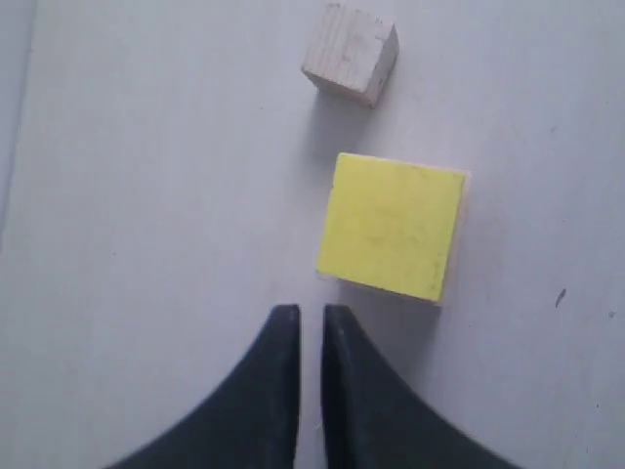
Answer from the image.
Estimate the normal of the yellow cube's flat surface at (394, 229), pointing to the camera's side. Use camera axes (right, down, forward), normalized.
x=-0.25, y=0.03, z=-0.97
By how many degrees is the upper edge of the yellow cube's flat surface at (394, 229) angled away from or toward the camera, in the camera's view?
toward by 1°
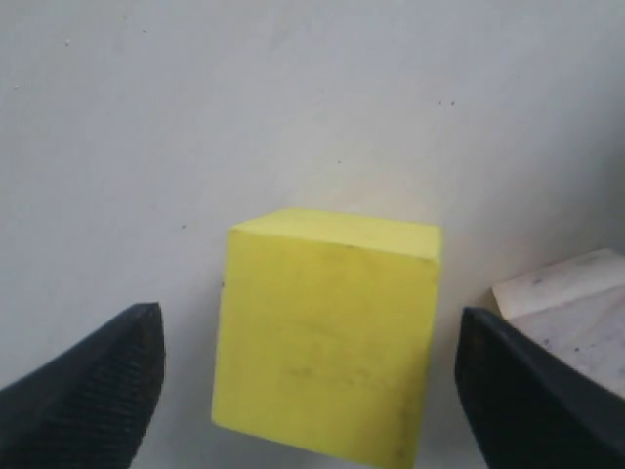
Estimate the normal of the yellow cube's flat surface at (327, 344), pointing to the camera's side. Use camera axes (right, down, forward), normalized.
x=-0.25, y=0.15, z=-0.96
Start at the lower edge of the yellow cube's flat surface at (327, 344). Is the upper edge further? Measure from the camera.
no
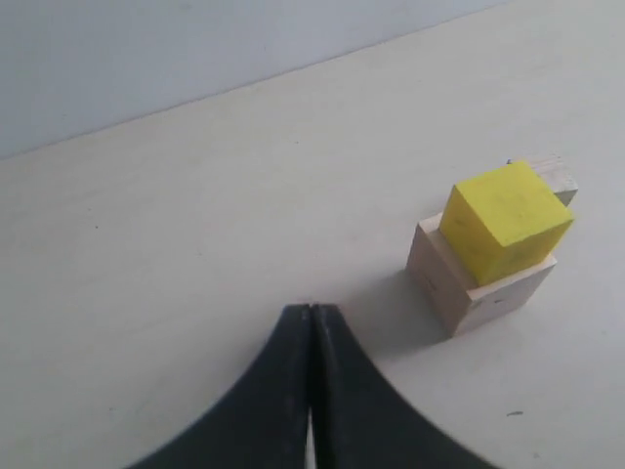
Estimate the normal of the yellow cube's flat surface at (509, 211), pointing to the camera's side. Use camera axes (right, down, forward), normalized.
x=-0.02, y=-0.53, z=-0.84
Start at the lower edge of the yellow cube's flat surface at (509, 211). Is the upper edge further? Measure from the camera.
yes
